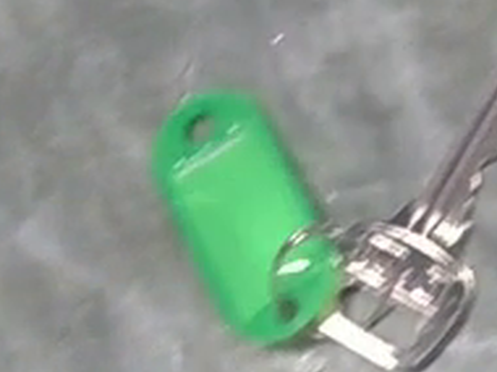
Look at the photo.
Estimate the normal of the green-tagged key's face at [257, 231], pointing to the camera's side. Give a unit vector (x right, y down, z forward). [-0.45, -0.31, -0.84]
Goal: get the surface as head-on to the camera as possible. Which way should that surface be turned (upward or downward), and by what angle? Turn it 18 deg down.
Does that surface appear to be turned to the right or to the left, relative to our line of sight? Left.
